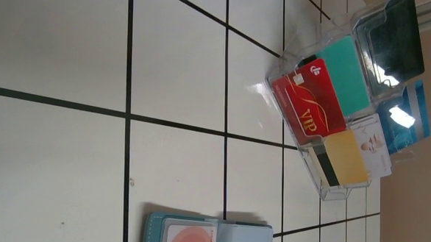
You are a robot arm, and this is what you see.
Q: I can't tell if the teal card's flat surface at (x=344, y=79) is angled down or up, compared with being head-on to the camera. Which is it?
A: Down.
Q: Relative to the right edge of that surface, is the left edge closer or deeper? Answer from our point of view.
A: Closer.
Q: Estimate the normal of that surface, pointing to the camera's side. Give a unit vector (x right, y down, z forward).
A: [0.14, 0.33, -0.93]
